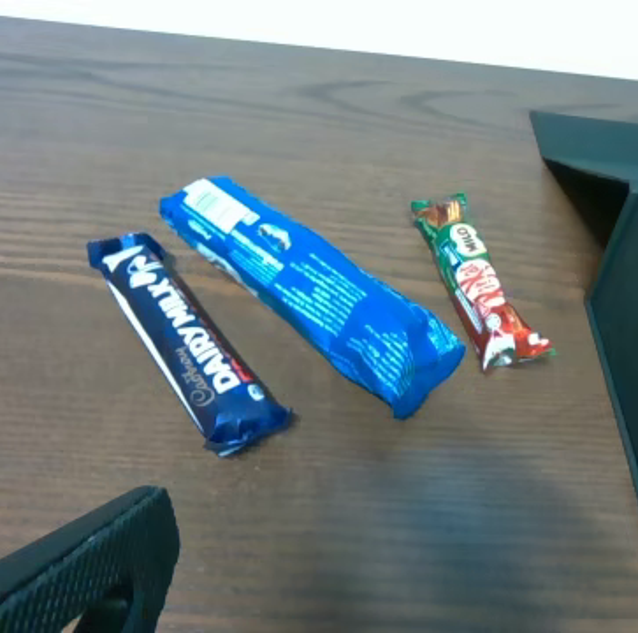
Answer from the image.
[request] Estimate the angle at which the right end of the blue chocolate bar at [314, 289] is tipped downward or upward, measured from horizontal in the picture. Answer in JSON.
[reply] {"direction": "down", "degrees": 38}
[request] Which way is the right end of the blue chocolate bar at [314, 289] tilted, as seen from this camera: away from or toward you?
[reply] Toward
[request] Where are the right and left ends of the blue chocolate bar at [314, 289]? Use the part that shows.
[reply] [440, 387] and [176, 181]
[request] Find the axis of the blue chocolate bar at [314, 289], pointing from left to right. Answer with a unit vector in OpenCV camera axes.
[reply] [0.70, 0.57, -0.44]
